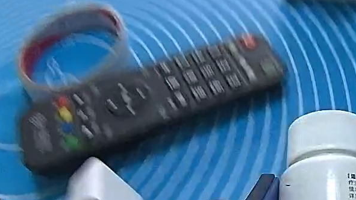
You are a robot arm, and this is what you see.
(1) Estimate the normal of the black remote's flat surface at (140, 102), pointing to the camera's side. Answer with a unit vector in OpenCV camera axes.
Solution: (-0.11, -0.64, -0.76)
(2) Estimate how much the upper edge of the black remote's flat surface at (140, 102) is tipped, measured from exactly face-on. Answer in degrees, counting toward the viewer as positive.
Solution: -40
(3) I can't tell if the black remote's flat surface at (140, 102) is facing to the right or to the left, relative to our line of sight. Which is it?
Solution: Left.
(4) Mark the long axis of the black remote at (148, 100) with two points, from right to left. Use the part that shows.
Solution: (280, 53) and (19, 150)
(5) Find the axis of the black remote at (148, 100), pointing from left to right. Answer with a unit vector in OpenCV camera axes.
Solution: (0.93, -0.34, 0.14)
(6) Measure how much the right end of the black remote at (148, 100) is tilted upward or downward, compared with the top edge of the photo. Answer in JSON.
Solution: {"direction": "up", "degrees": 20}
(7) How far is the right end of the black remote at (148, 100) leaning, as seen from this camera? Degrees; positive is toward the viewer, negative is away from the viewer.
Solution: -5
